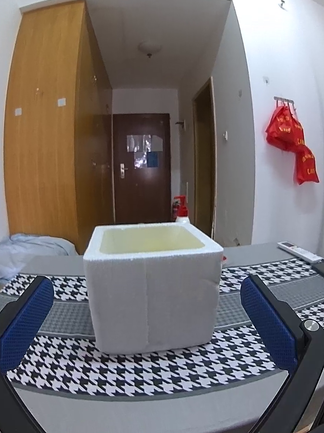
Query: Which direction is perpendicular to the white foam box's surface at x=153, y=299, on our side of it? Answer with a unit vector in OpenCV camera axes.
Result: x=0.18, y=0.19, z=-0.96
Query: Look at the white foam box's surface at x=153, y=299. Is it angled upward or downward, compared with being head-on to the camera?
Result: downward
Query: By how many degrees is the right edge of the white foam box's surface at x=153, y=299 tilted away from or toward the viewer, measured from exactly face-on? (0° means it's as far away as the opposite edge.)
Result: away from the viewer by 10°
